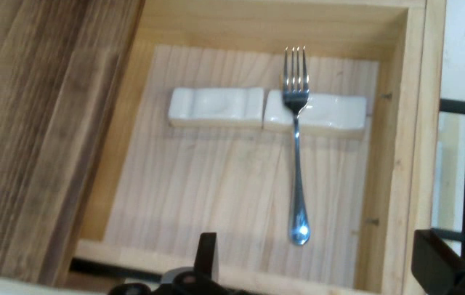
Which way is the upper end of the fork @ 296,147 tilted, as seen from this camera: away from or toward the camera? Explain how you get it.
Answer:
Ends: upper 294,47; lower 299,245
Axis, lower to upper (right, down, forward): (0.00, -0.98, 0.19)
Result: away
